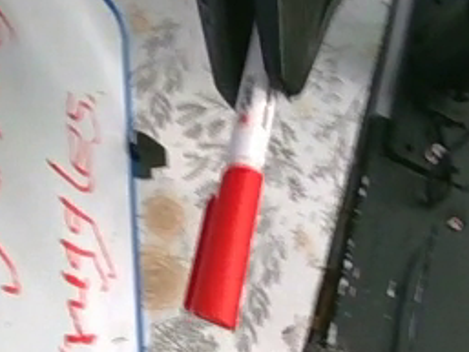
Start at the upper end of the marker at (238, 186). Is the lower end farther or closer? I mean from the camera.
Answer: Closer
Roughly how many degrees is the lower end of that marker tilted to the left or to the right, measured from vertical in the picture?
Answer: 13 degrees to the left
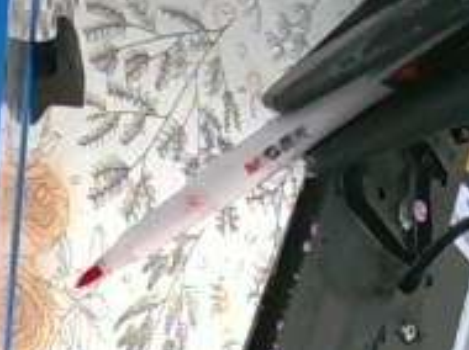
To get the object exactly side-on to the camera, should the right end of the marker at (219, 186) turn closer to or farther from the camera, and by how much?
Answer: Turn it 4 degrees farther from the camera
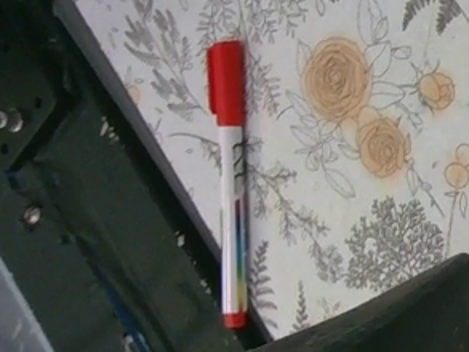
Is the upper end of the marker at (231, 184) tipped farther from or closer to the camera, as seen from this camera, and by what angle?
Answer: 2 degrees closer to the camera
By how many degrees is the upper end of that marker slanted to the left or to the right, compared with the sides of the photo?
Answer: 2 degrees to the left
